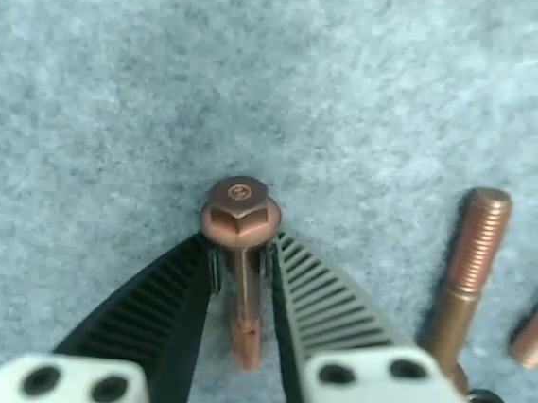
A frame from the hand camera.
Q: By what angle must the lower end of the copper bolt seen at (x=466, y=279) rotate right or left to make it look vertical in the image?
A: turn it right by 19 degrees
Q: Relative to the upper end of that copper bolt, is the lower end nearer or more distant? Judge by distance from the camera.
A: more distant
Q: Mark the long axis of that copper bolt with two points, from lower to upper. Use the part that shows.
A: (x=434, y=370) and (x=497, y=189)
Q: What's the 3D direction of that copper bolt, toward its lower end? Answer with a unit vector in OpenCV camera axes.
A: [-0.05, 0.85, 0.52]
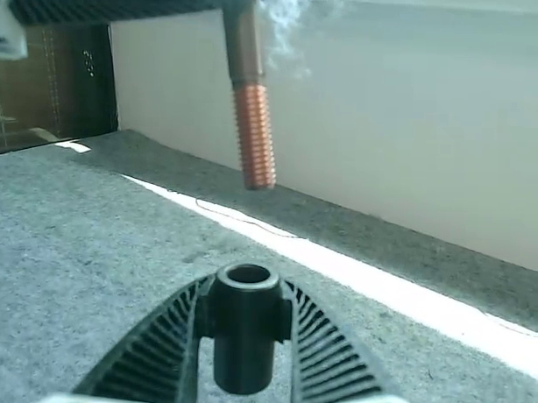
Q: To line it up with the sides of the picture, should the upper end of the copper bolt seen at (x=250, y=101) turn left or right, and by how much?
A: turn it right by 6 degrees
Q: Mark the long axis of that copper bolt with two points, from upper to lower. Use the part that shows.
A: (x=239, y=1) and (x=259, y=189)
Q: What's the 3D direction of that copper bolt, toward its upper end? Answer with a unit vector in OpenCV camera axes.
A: [-0.10, -0.98, -0.15]
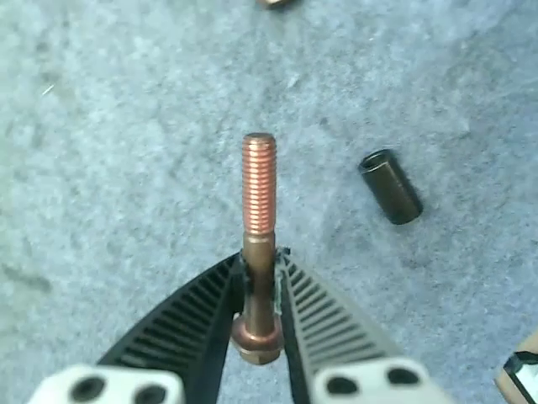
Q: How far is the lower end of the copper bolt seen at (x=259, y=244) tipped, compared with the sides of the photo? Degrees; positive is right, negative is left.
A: 0
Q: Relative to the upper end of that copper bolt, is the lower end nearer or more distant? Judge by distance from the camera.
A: more distant
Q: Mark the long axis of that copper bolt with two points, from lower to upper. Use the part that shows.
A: (x=258, y=364) and (x=259, y=133)
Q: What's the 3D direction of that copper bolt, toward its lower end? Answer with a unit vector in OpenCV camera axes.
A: [-0.02, 0.95, 0.31]
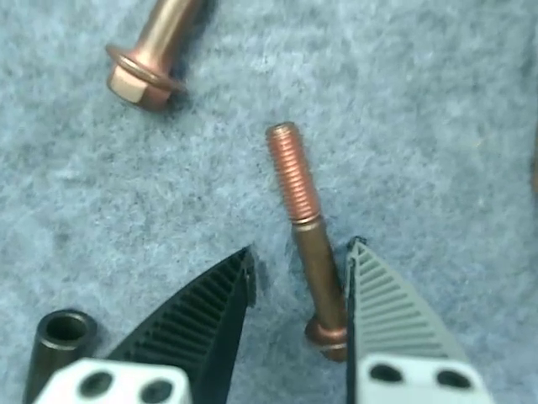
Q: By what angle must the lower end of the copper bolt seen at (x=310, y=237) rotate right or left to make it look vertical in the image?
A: turn it left by 15 degrees
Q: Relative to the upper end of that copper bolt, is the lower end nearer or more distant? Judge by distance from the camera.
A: more distant
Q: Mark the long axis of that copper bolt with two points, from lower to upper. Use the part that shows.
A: (x=342, y=361) and (x=280, y=123)
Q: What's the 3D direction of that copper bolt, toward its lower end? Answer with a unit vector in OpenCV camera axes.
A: [0.26, 0.93, 0.26]
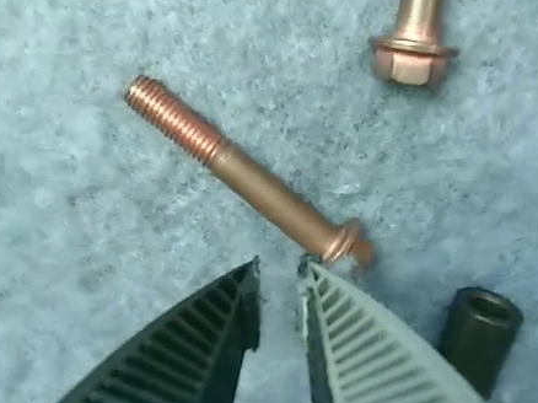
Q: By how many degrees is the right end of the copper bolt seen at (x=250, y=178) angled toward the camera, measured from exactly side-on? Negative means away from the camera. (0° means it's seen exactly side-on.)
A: 0
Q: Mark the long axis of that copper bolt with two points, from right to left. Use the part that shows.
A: (x=365, y=270) and (x=130, y=83)
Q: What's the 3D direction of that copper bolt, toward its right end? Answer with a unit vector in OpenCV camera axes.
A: [0.78, 0.62, 0.06]
